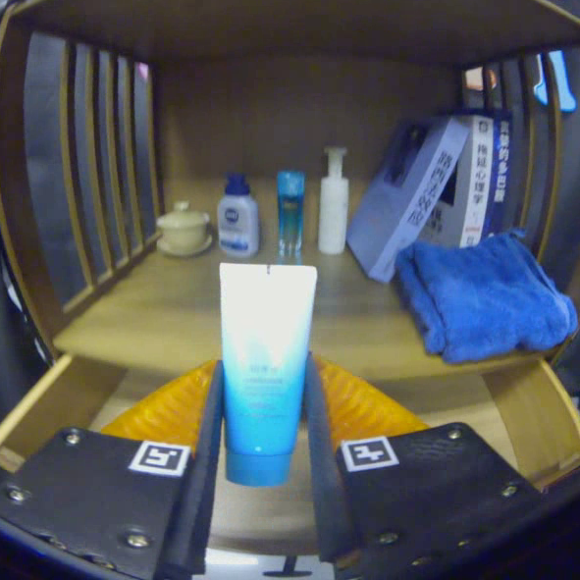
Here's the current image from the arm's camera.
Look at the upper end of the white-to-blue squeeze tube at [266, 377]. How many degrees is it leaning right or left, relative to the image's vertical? 3° right
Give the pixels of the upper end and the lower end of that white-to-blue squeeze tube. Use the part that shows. [272, 263] and [259, 487]
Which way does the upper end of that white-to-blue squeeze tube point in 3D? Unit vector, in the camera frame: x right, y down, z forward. (0.04, -1.00, -0.01)
